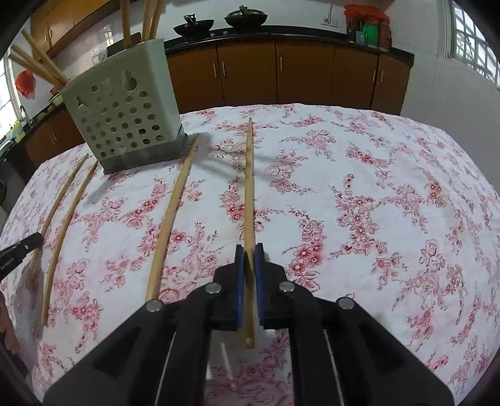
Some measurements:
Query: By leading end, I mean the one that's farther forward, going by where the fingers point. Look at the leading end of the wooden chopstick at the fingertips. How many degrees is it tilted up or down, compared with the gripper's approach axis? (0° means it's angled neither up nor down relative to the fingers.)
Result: up by 35°
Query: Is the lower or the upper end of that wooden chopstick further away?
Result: the upper end
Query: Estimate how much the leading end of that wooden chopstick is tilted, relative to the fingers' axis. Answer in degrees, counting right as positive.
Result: 0
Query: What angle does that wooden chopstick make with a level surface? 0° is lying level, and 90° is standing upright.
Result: 0°
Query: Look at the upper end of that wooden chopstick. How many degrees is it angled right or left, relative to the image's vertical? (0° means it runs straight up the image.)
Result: 0°
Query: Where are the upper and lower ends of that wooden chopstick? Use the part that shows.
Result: (249,117) and (249,348)
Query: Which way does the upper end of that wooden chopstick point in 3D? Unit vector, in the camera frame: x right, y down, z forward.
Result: (0.00, -0.76, 0.65)
